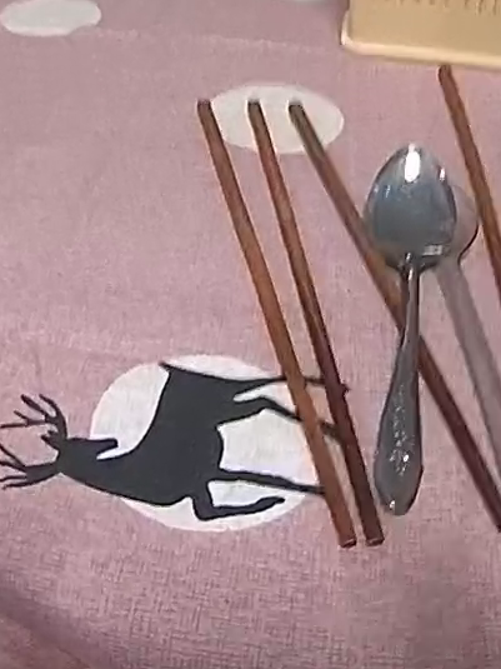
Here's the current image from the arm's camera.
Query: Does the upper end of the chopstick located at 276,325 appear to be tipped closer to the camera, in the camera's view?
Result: no
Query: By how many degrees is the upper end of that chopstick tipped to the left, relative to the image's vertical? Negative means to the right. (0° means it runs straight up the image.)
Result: 18
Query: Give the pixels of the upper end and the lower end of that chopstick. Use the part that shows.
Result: 202,101 and 351,546
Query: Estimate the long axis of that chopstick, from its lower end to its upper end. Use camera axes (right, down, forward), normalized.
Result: [-0.21, -0.72, 0.66]
